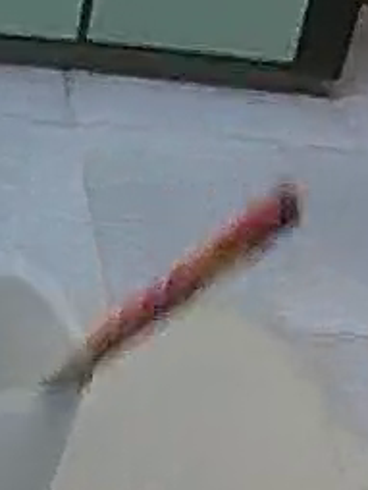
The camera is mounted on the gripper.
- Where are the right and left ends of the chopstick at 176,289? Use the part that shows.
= 302,195 and 49,383
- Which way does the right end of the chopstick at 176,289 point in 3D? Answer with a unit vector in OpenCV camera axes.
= x=0.69, y=-0.53, z=-0.50
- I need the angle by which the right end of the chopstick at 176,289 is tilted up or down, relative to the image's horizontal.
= up by 37°
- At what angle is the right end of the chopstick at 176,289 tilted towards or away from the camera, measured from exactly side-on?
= towards the camera by 32°
